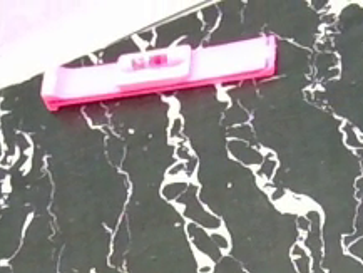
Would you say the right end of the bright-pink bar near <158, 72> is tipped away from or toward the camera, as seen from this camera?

Toward.

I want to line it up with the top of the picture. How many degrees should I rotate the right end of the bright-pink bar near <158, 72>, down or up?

Turn it down by 9°.

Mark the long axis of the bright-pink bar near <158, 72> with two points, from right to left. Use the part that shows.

<276, 53> and <41, 92>

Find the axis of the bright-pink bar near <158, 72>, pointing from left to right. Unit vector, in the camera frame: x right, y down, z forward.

(0.96, -0.13, -0.24)

